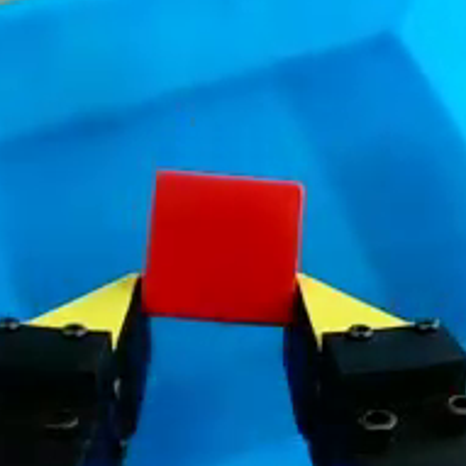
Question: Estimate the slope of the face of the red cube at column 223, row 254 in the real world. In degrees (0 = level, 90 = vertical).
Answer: 19 degrees.

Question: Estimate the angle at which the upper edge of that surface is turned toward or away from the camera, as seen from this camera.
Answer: Toward by 4 degrees.

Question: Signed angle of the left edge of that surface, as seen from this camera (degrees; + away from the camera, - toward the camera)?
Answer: 2

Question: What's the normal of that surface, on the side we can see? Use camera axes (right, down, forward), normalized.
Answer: [-0.01, 0.02, -1.00]

